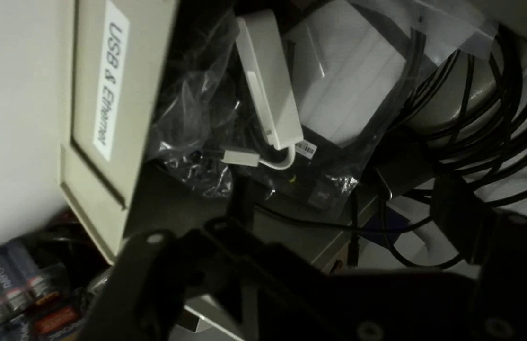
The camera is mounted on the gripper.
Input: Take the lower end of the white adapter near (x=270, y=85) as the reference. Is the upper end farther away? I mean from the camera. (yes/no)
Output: no
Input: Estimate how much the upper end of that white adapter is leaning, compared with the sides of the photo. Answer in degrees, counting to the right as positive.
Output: -14
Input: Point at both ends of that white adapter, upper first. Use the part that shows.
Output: (x=252, y=13) and (x=286, y=150)
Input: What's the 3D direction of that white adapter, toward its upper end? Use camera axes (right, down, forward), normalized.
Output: (-0.25, -0.82, -0.51)
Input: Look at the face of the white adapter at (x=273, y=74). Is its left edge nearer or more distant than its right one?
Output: nearer
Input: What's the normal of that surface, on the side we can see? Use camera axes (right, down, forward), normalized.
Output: (0.54, 0.32, -0.78)
